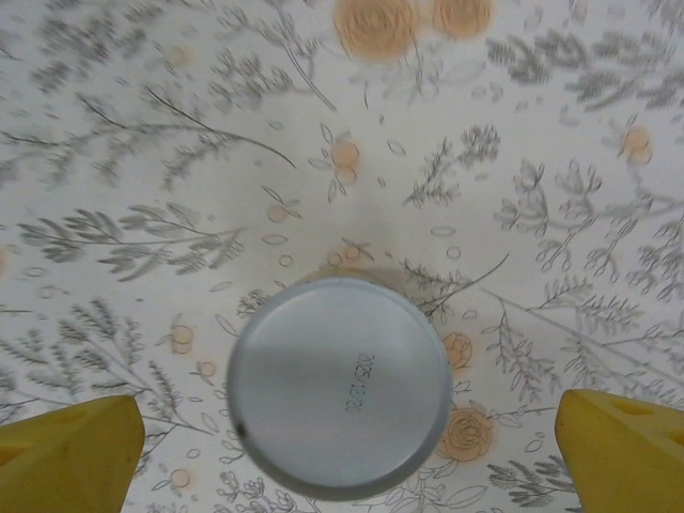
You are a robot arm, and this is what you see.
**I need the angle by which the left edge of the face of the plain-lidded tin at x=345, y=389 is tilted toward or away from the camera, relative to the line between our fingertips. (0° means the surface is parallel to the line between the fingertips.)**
2° toward the camera

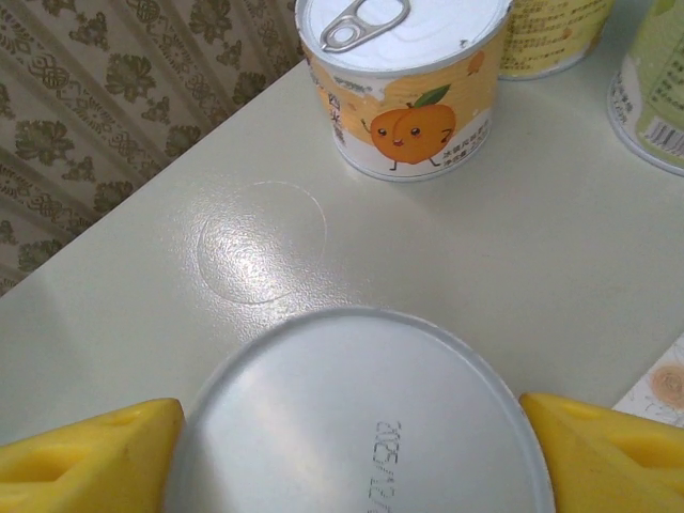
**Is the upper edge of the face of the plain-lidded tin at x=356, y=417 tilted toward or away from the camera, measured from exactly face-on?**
away from the camera

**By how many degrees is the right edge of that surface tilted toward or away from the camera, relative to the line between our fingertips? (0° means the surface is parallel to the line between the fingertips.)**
5° toward the camera

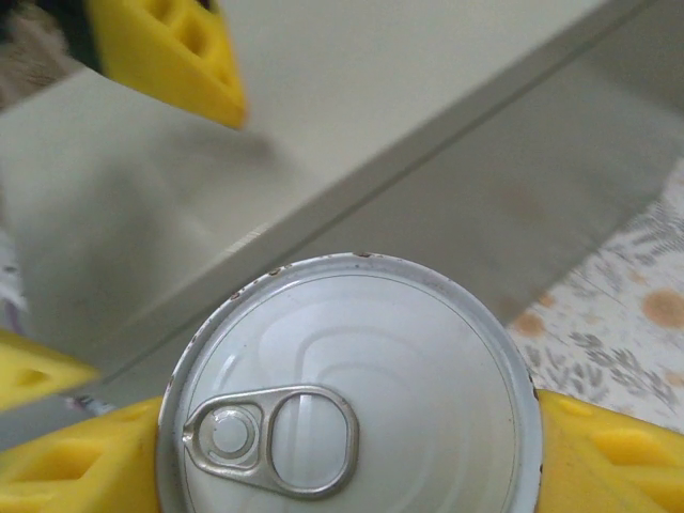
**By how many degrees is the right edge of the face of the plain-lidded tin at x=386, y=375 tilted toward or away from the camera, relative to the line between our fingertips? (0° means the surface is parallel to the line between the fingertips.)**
2° toward the camera

